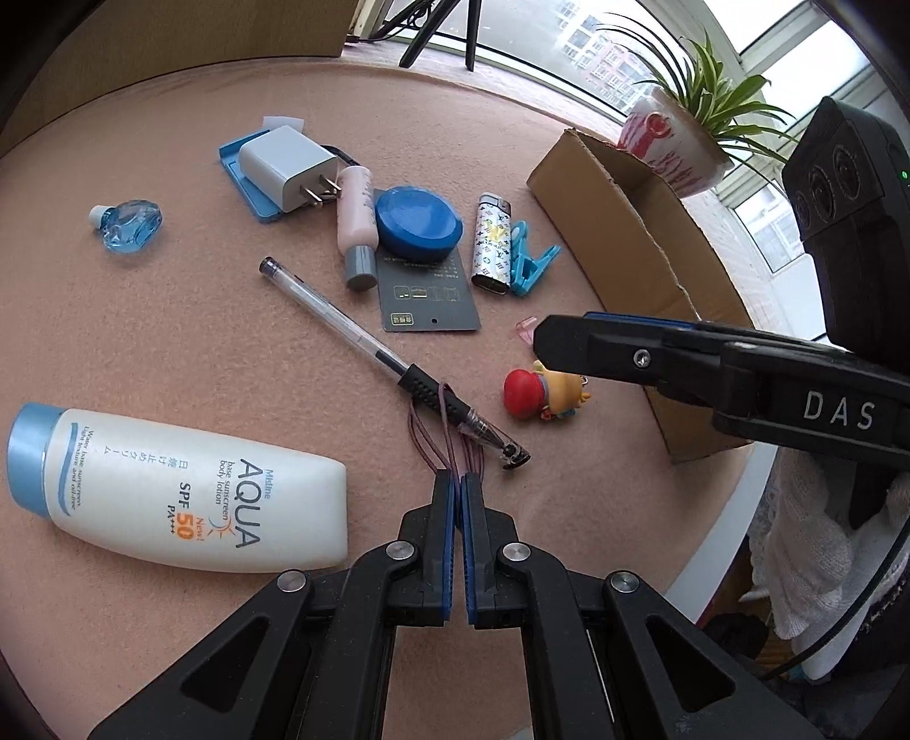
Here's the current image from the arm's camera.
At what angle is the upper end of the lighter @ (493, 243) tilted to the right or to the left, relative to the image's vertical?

3° right

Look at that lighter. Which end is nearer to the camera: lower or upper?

lower

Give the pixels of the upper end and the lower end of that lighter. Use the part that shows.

(495, 192) and (490, 293)

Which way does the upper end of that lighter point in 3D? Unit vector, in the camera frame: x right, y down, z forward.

x=0.10, y=-0.89, z=0.44

